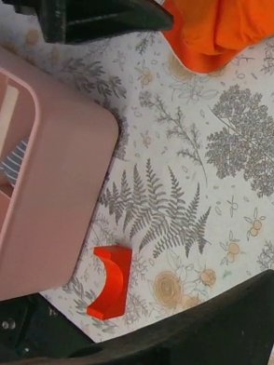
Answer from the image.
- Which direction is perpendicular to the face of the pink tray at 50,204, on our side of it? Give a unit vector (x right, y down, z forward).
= (0.66, 0.42, -0.62)
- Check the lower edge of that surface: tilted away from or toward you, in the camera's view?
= away
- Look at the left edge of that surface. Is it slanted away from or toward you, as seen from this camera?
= toward
